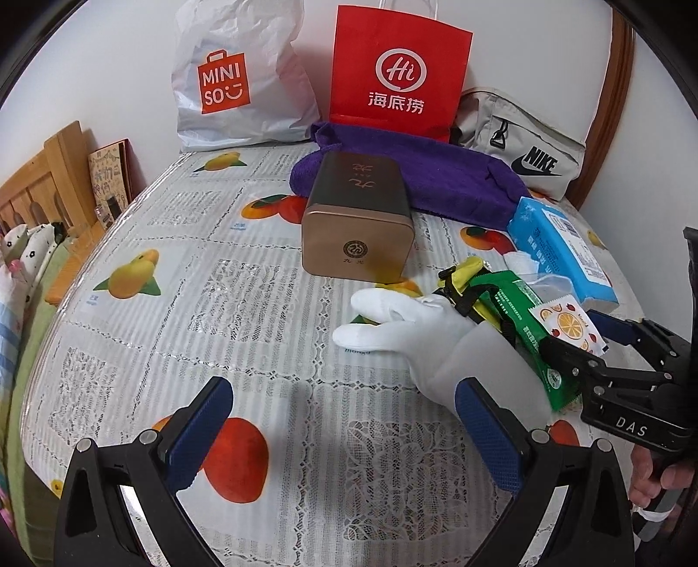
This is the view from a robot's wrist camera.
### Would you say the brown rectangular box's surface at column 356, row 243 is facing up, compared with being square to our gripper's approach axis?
no

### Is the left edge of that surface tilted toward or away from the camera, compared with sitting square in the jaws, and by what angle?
away by 3 degrees

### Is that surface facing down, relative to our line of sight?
yes

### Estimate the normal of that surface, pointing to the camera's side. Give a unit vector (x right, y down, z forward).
x=-0.04, y=0.73, z=-0.69

